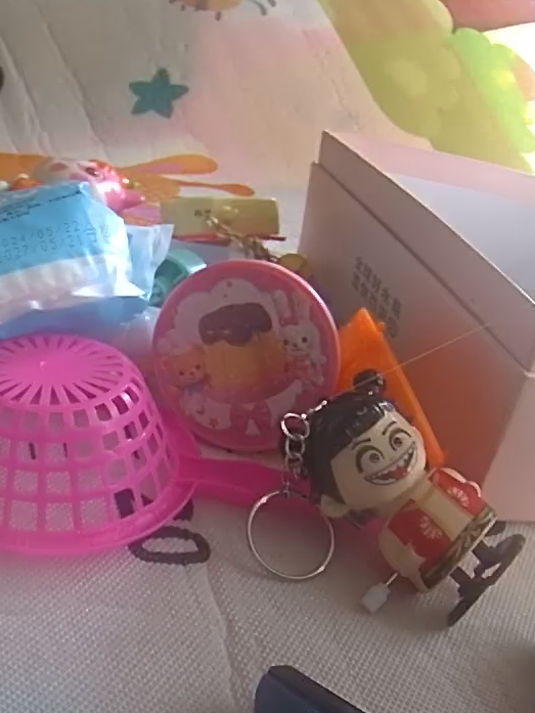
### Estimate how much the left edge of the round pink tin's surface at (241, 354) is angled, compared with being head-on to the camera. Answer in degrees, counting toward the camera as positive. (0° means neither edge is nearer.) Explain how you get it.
Normal (right, down, forward): (-0.13, 0.16, -0.98)
Result: -10

